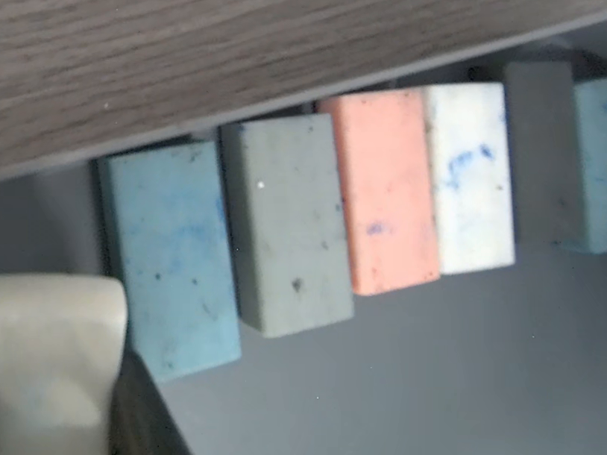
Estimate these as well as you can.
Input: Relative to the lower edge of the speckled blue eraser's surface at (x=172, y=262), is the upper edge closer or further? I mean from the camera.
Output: closer
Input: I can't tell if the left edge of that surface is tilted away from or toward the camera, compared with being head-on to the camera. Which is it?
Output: toward
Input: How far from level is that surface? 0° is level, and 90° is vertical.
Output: 1°
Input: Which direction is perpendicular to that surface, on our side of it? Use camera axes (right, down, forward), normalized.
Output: x=0.66, y=0.18, z=-0.73
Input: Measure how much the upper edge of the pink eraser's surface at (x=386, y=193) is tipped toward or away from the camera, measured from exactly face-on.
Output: toward by 10°
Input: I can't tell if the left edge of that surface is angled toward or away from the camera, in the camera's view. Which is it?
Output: toward
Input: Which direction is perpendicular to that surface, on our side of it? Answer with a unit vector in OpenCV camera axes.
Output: x=0.67, y=0.17, z=-0.72
